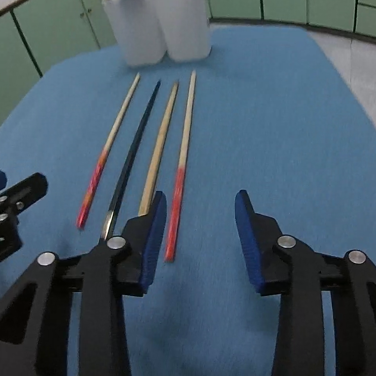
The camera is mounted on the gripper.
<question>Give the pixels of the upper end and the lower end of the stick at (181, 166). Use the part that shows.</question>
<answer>(195, 70) and (169, 262)</answer>
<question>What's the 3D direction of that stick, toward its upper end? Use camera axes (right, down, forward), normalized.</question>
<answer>(0.09, -0.83, 0.54)</answer>
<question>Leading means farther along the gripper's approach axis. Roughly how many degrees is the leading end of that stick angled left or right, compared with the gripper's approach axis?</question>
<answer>4° right</answer>
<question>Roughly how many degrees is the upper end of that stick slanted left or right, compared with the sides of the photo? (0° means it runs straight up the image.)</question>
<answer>8° right</answer>
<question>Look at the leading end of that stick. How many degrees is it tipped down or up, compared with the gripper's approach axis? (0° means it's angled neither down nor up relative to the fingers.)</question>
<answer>29° up</answer>
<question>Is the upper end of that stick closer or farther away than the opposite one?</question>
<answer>farther away</answer>
